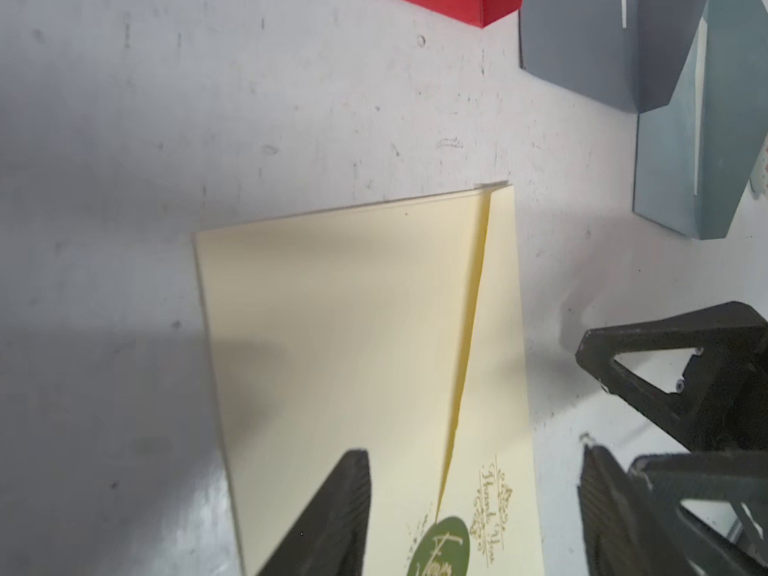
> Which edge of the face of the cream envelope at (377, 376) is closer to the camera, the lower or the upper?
Upper.
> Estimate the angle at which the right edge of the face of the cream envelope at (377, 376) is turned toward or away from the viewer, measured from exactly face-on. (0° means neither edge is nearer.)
38° away.
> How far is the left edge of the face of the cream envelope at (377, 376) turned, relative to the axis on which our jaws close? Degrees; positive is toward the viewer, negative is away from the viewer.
46
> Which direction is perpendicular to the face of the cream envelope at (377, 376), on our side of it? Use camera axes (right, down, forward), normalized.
[0.61, 0.11, -0.79]
